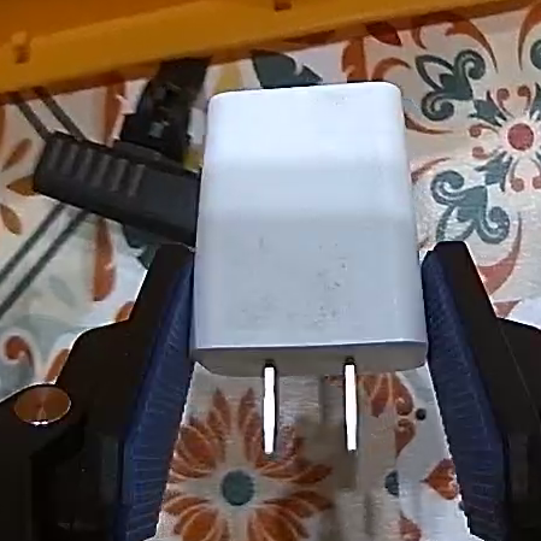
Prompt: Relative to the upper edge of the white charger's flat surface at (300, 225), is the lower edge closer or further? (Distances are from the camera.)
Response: Closer.

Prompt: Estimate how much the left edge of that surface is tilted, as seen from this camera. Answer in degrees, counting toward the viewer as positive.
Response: -7

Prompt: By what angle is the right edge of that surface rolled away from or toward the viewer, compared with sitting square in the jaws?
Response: 6° toward the viewer.

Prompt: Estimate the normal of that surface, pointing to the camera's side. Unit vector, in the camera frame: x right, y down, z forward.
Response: x=-0.15, y=-0.28, z=-0.95

